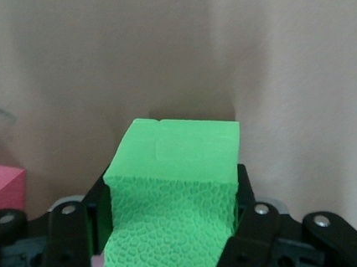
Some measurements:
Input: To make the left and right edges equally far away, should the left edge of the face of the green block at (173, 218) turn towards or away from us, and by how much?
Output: Turn it 10° towards us
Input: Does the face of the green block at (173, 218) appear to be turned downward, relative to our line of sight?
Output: Yes
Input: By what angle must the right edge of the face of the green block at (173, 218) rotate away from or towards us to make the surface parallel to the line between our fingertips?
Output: Turn it 5° away from us
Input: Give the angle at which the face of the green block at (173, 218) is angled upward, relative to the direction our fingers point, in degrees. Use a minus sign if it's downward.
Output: -4
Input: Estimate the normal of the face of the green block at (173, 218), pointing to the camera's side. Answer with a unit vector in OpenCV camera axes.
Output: [-0.13, 0.35, -0.93]
